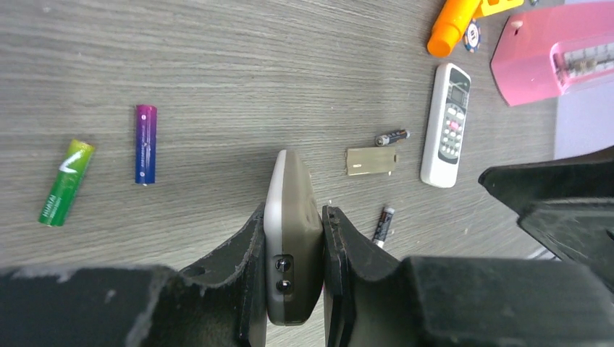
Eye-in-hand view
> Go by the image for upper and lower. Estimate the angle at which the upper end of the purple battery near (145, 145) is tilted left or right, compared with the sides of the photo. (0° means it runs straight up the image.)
right by 1°
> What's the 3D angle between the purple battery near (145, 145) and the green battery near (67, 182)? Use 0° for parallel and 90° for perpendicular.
18°
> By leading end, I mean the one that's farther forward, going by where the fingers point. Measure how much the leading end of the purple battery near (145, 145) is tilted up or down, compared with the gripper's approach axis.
up by 43°
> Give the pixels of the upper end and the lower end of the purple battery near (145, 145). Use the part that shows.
(146, 105) and (144, 184)
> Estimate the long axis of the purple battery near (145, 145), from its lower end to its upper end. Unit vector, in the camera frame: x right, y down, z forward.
(0.04, -1.00, -0.04)
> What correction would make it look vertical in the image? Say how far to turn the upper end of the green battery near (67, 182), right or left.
turn it left by 22°
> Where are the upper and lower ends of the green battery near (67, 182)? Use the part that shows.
(83, 142) and (49, 225)
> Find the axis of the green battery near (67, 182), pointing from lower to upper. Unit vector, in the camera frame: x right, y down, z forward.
(0.29, -0.95, 0.14)
